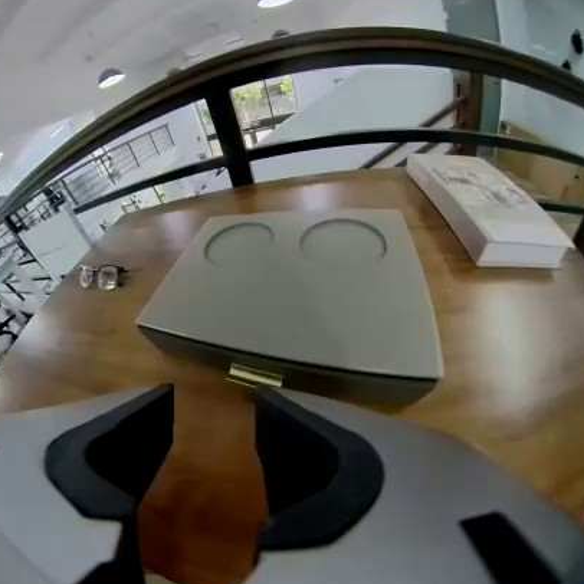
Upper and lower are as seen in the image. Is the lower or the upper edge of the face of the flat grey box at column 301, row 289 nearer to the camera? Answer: the lower edge
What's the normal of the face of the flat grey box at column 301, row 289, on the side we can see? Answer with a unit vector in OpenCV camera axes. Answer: [-0.07, -0.63, -0.77]
